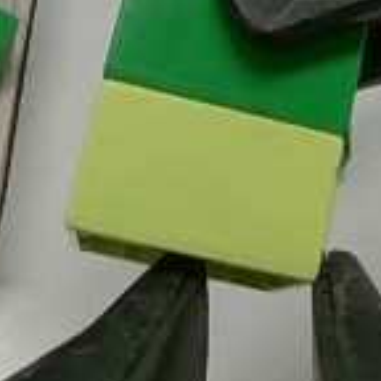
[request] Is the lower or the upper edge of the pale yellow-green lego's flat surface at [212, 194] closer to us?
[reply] the lower edge
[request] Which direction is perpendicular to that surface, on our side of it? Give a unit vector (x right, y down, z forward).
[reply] (0.00, -0.15, -0.99)
